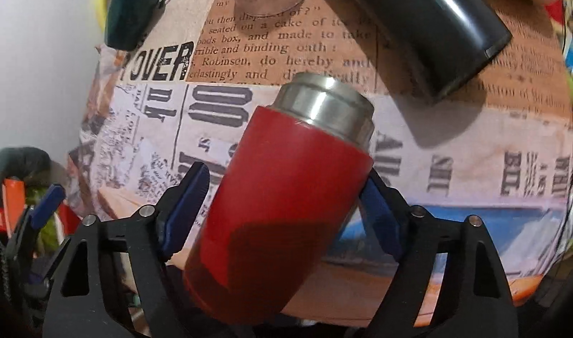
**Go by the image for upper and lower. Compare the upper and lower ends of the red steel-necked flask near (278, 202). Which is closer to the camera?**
The upper end.

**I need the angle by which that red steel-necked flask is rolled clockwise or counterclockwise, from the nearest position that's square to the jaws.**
27 degrees clockwise.

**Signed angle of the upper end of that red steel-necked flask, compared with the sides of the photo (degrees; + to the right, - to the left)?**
28

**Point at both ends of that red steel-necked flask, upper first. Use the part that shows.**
(337, 79) and (212, 317)

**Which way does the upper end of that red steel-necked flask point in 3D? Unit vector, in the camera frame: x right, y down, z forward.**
[0.43, -0.89, -0.13]

